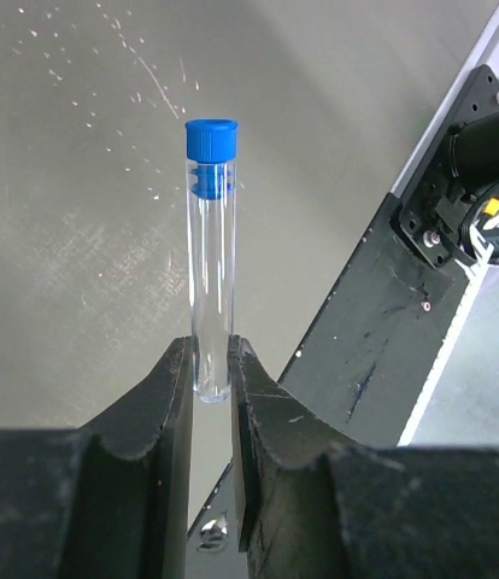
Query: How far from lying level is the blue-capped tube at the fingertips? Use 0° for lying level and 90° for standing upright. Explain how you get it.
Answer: Ends: upper [212, 119]; lower [211, 402]
Axis, lower to upper (right, down, forward): [0.03, -0.91, -0.41]
Up: [0.55, -0.05, -0.83]
Result: 24°
